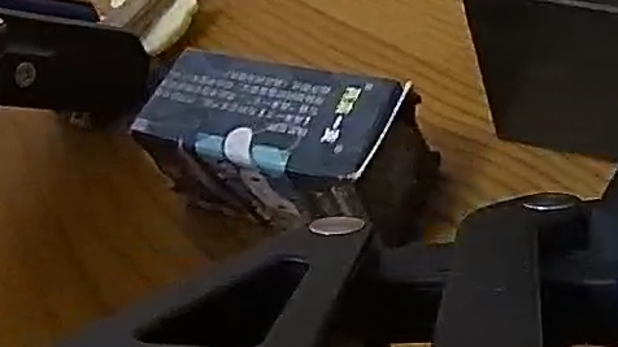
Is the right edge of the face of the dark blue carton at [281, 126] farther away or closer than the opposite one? Closer
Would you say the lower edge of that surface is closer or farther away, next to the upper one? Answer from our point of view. Closer
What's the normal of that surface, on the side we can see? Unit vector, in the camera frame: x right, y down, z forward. [-0.31, -0.61, -0.73]
